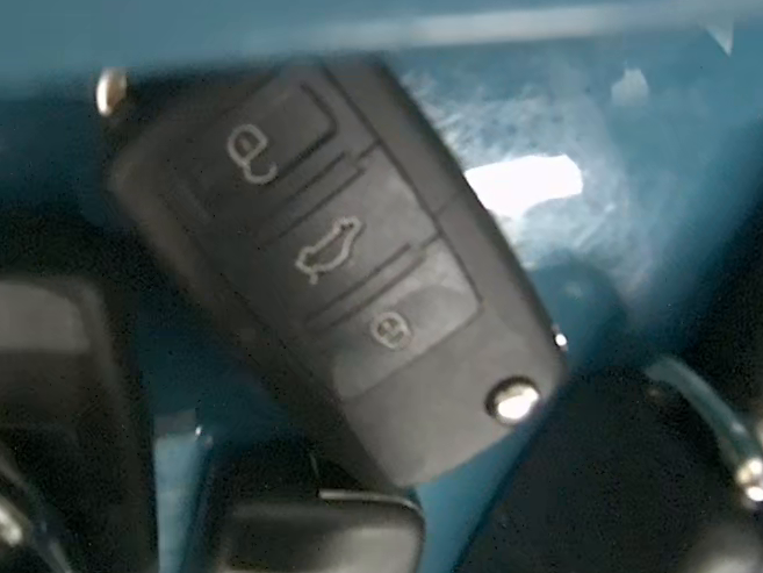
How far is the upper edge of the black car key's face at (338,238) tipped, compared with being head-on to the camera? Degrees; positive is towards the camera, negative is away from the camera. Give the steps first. Normal (right, down, forward): x=0.24, y=0.46, z=-0.85
Result: 25
